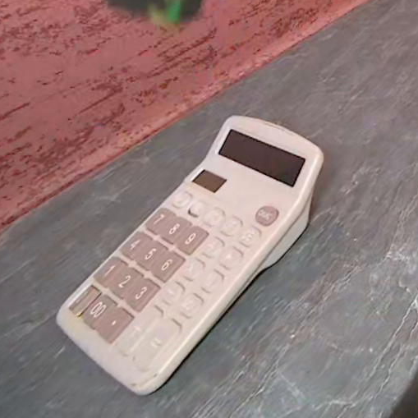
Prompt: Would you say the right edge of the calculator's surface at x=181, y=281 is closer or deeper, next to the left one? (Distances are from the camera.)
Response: Closer.

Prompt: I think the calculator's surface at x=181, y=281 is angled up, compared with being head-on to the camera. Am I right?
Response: Yes.

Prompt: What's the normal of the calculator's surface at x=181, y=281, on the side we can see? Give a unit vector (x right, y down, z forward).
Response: x=-0.58, y=-0.57, z=-0.58

